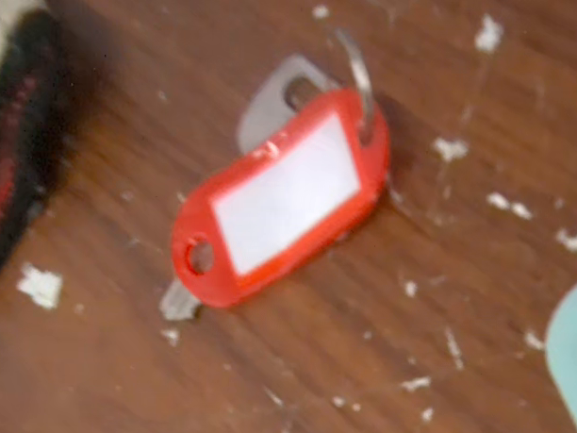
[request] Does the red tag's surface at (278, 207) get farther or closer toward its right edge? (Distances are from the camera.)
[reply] closer
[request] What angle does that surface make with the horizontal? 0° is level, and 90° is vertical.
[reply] 9 deg
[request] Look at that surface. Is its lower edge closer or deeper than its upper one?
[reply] closer
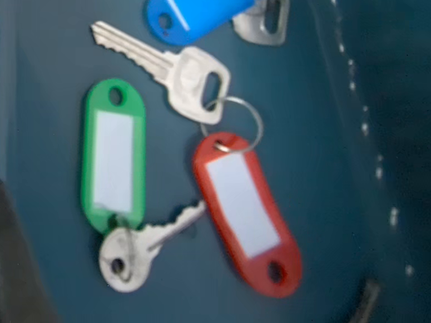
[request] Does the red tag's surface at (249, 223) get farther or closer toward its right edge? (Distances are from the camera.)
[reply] farther
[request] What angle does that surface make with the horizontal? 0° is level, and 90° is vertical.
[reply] 3 deg
